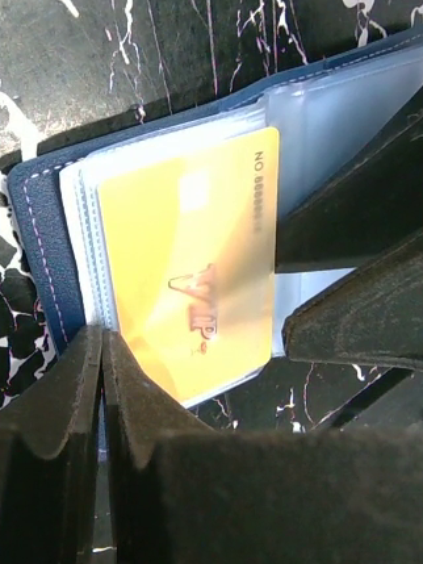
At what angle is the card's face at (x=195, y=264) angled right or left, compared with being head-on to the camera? 35 degrees right
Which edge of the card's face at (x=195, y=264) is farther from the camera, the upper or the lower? Lower
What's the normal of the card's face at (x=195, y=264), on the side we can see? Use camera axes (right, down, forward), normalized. (0.55, 0.41, -0.73)
